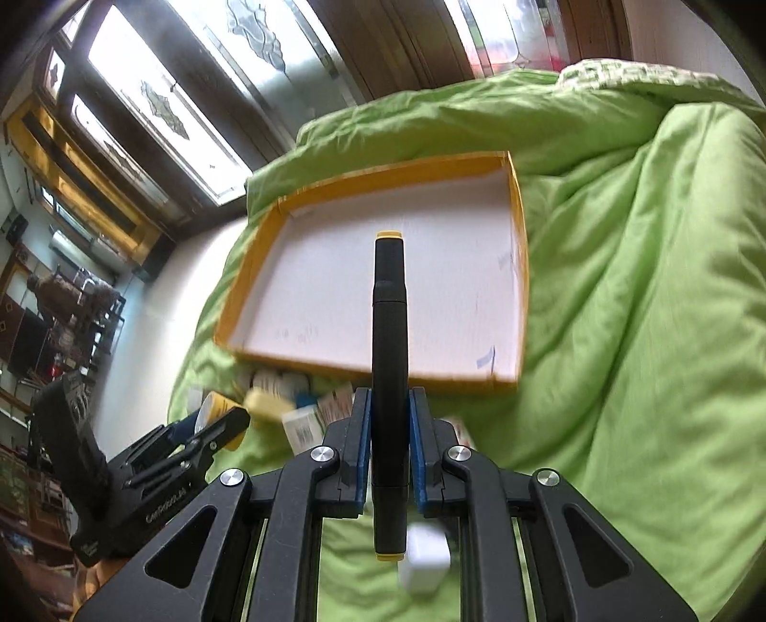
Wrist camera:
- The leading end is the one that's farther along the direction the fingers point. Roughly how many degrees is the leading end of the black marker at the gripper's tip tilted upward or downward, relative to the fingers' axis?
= 63° upward
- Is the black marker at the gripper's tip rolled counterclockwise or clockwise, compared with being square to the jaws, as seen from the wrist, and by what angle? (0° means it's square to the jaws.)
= 0°
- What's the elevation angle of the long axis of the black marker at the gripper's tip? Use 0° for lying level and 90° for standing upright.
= 12°
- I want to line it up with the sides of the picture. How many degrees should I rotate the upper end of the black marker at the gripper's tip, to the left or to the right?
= 0°
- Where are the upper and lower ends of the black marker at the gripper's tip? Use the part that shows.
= (388, 232) and (390, 560)
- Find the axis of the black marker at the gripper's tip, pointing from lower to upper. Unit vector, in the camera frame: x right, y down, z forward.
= x=0.00, y=-0.97, z=0.26
